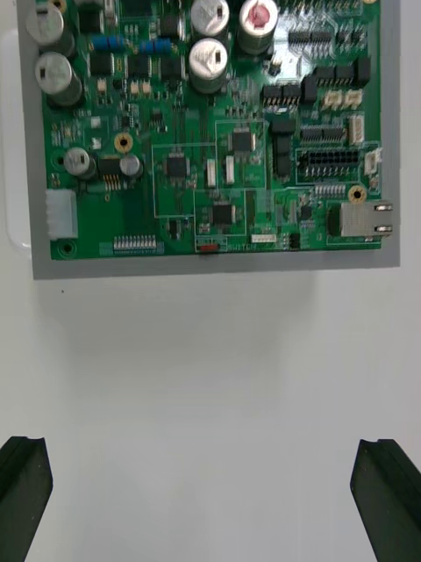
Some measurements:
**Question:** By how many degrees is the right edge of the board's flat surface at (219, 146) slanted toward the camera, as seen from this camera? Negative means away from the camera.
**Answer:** -2

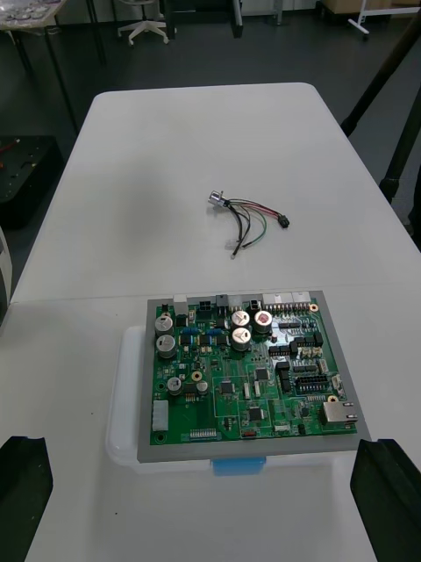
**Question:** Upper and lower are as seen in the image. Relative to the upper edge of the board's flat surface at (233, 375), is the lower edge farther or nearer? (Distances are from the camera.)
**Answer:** Nearer

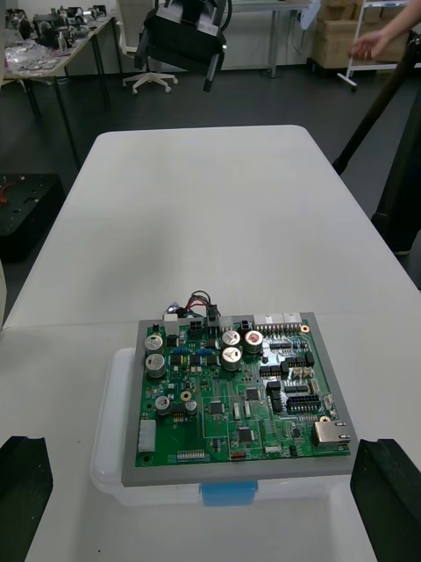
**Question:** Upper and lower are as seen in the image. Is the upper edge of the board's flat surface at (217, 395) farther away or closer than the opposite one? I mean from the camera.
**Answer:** Farther away

